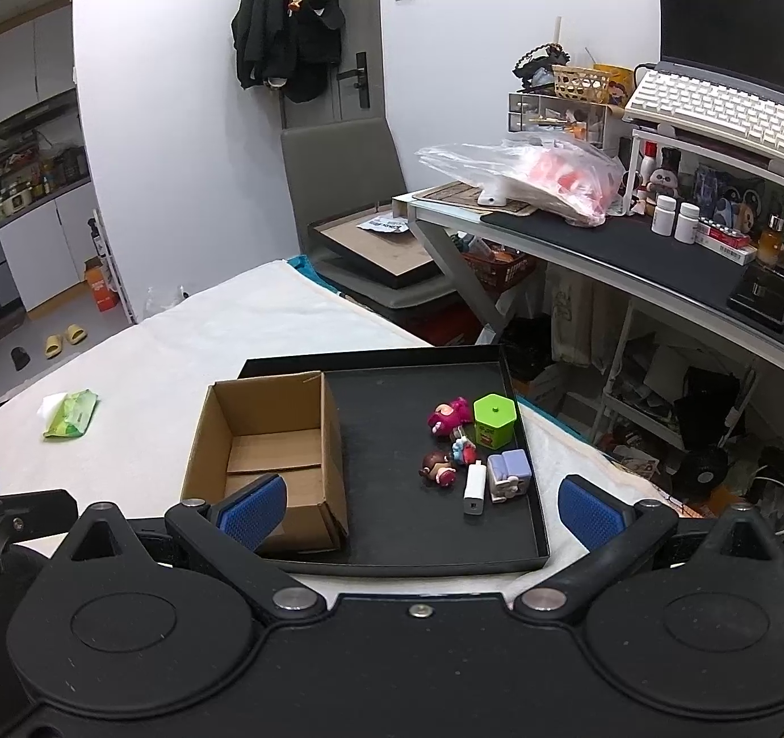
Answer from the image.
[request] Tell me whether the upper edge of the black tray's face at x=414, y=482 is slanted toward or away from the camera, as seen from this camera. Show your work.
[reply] Normal (right, down, forward): [-0.09, -0.77, -0.64]
Result: Away from the camera.
